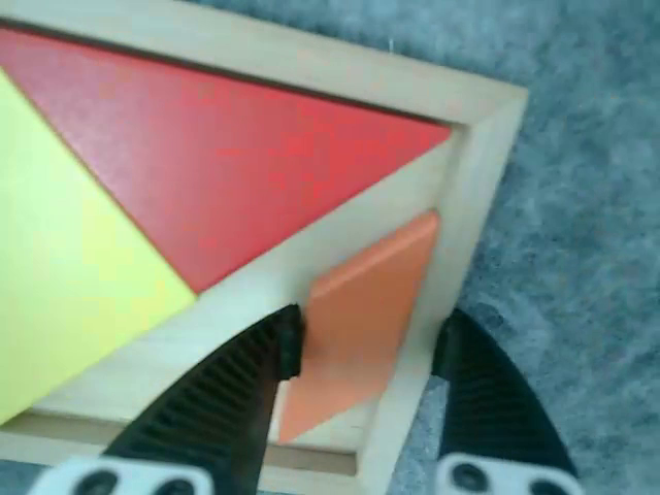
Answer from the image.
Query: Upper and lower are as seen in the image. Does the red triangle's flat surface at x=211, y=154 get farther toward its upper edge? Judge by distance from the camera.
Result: no
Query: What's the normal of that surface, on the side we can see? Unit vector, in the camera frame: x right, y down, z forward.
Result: (-0.04, 0.38, -0.92)
